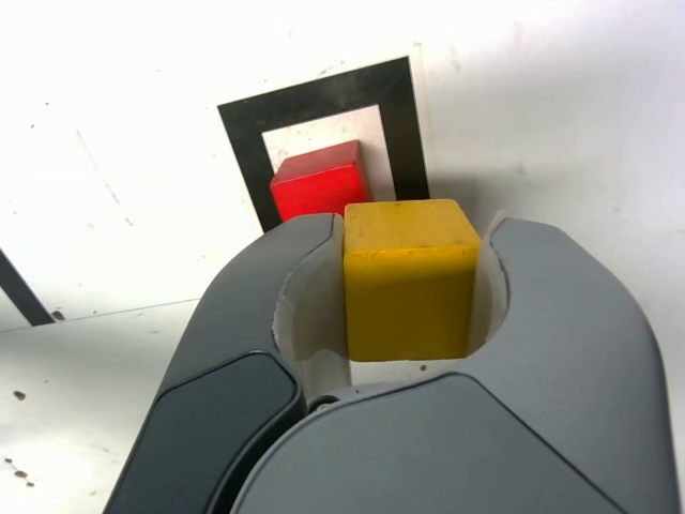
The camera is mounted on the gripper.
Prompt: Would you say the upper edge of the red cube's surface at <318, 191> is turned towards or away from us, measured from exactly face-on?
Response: towards

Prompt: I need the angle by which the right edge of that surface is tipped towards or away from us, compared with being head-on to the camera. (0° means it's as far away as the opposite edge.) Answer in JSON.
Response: {"direction": "towards", "degrees": 7}

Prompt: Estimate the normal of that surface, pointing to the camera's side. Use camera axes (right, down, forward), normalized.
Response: [-0.06, 0.48, -0.87]

